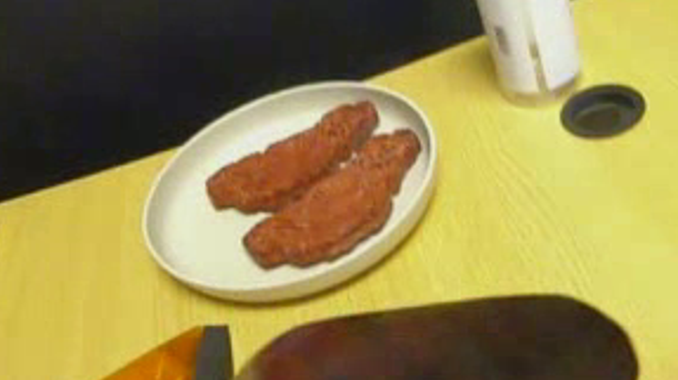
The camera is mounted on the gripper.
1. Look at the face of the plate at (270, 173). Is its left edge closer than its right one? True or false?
False.
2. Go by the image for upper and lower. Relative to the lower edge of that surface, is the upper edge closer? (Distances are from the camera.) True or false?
False.
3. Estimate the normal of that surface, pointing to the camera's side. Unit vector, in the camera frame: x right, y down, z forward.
[-0.36, -0.64, -0.68]
